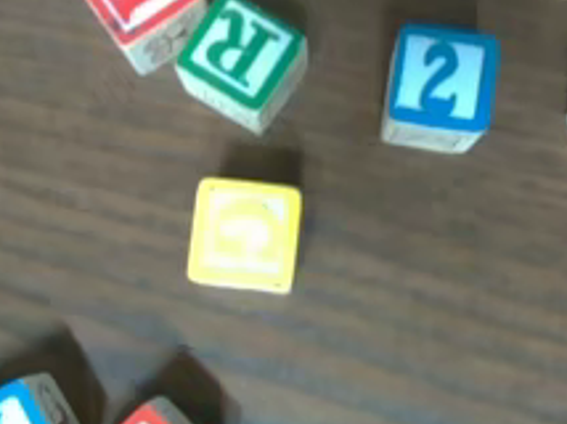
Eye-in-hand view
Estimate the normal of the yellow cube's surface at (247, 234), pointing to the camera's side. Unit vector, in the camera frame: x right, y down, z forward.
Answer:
x=-0.04, y=-0.10, z=-0.99
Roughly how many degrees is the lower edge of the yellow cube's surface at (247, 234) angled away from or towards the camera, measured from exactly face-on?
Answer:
4 deg towards the camera
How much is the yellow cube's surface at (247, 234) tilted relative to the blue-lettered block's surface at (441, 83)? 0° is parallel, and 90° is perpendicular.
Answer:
2 deg
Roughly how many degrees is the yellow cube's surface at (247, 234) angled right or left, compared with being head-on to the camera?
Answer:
4 deg left
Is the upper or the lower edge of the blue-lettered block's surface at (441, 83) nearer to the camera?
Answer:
the lower edge
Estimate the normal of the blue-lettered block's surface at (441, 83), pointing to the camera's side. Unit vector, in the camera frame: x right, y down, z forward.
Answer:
x=-0.02, y=-0.13, z=-0.99
